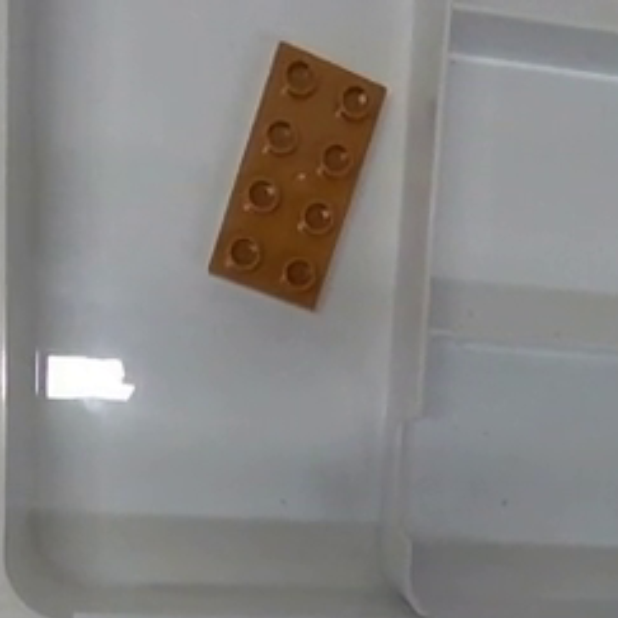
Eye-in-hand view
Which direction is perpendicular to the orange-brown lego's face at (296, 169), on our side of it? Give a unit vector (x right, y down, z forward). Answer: (0.13, -0.04, -0.99)
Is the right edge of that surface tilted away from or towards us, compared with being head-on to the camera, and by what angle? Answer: 7 degrees away.
